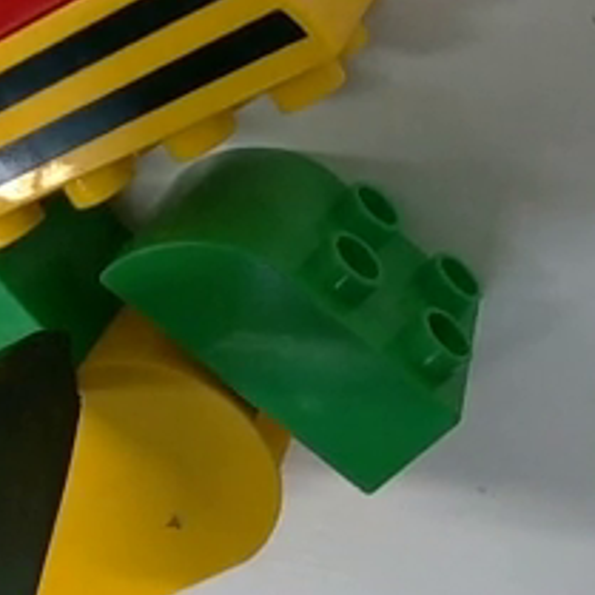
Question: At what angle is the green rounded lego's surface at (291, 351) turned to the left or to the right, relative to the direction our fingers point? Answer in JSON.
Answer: {"direction": "left", "degrees": 9}

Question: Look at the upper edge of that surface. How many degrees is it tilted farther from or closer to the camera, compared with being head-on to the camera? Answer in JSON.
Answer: {"direction": "closer", "degrees": 33}

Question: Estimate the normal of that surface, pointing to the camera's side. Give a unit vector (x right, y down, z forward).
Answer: [-0.22, 0.48, -0.85]

